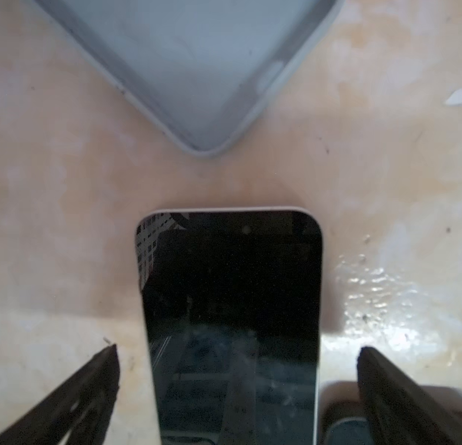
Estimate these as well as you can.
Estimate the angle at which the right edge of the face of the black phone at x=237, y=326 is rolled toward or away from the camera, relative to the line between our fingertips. Toward by 5°
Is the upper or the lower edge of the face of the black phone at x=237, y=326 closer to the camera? Upper
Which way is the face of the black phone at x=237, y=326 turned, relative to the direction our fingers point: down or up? Up
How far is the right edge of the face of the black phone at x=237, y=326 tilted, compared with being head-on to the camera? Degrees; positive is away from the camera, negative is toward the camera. -5
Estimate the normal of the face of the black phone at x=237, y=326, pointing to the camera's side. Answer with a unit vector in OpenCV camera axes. x=-0.10, y=0.23, z=-0.97
